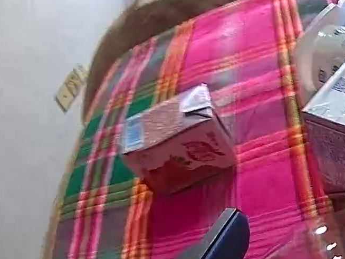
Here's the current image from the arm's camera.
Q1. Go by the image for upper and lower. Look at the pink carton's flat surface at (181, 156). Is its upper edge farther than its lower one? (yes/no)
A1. No

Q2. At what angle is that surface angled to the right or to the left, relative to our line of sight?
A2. Right by 5 degrees

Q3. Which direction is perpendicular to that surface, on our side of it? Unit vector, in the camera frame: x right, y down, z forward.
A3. (0.03, 0.65, -0.76)

